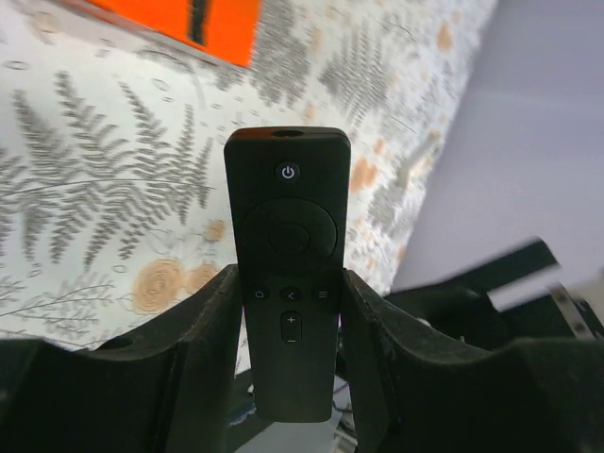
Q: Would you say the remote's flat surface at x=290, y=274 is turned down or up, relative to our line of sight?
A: Down.
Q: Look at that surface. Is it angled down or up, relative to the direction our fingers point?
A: Up.
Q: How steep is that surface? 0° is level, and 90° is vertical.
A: 53 deg.
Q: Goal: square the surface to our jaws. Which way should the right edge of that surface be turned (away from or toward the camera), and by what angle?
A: Turn it 2 deg toward the camera.
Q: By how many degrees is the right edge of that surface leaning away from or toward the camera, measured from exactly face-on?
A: 1 deg away from the camera.
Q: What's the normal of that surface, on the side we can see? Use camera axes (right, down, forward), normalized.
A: (0.04, 0.50, -0.86)
